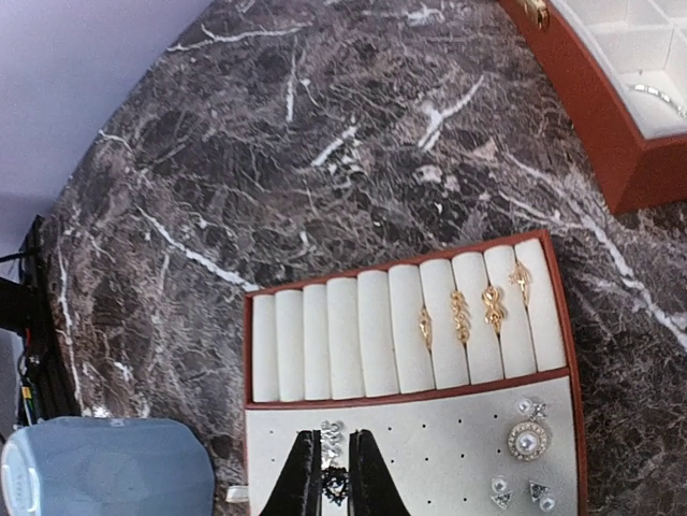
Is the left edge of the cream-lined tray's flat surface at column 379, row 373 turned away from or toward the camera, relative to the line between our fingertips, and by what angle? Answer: 24 deg away from the camera.
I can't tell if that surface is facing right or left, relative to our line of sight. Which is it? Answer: Left.
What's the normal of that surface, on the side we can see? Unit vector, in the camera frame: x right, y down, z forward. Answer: [-0.40, -0.37, -0.84]
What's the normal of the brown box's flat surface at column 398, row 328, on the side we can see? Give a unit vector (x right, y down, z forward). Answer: [-0.39, -0.32, -0.86]
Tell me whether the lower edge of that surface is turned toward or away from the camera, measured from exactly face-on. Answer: Toward the camera.
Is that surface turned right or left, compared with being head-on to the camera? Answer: Left.
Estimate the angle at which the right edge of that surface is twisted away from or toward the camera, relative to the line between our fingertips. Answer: 24 deg toward the camera.
